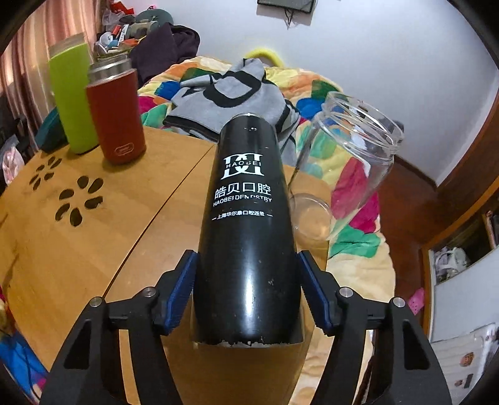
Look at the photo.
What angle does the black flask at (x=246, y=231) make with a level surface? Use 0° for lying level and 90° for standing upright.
4°
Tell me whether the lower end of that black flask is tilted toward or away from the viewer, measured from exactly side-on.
toward
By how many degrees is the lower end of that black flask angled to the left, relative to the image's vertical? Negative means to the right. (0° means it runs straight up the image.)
3
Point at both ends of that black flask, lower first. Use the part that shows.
(x=240, y=346) and (x=251, y=114)
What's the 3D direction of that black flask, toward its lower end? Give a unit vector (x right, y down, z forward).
(-0.03, 0.80, -0.60)
